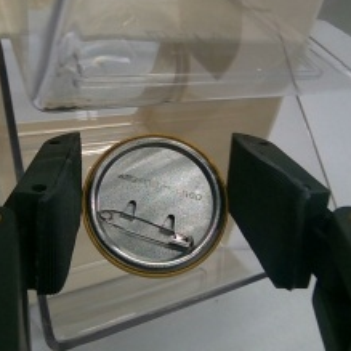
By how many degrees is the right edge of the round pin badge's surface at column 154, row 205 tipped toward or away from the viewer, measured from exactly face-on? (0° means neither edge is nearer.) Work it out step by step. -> Normal (right, down, forward): x=0.19, y=-0.24, z=-0.95
Result: away by 8°
